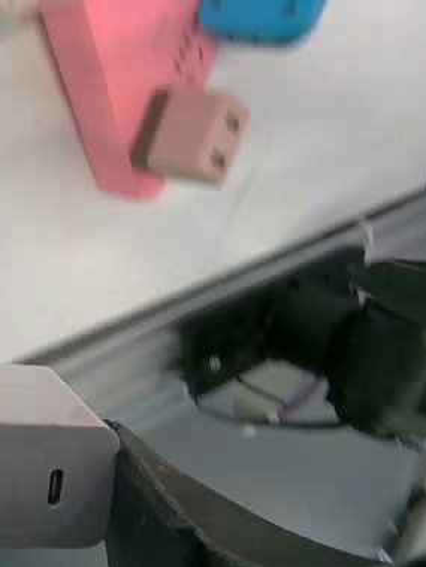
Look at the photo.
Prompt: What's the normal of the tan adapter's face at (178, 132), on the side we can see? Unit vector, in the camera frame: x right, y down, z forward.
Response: x=-0.45, y=-0.19, z=-0.87

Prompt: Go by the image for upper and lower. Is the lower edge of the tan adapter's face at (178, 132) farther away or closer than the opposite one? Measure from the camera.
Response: closer

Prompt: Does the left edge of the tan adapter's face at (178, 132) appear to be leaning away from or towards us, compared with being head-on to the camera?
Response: away from us

